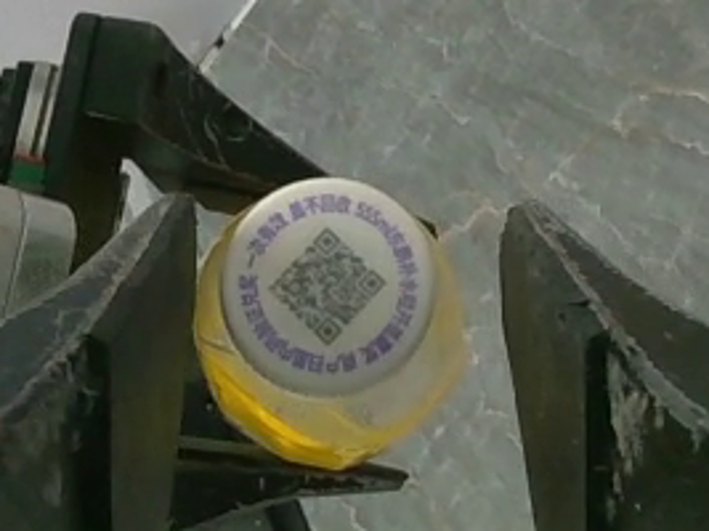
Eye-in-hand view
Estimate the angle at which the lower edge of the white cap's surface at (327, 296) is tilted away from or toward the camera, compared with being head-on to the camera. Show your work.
Normal (right, down, forward): (0.08, -0.06, -0.99)
Result: 2 degrees toward
